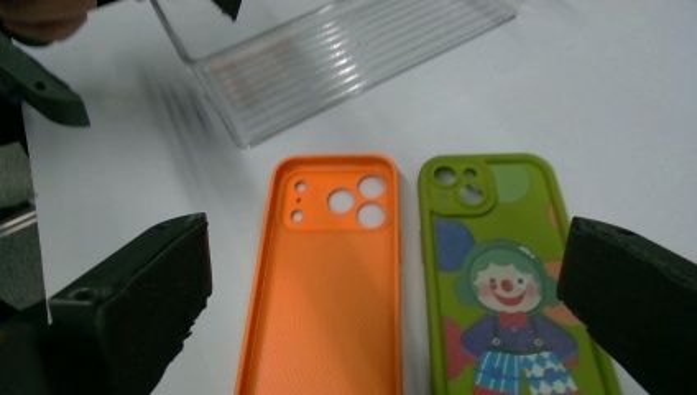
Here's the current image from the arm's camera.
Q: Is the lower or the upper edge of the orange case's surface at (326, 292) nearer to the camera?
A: Lower.
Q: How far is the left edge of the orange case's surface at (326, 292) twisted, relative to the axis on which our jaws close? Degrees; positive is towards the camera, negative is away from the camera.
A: -7
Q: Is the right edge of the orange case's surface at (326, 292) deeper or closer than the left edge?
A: Closer.
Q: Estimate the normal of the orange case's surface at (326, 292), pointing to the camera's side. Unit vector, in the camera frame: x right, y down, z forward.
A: x=-0.12, y=-0.50, z=-0.86
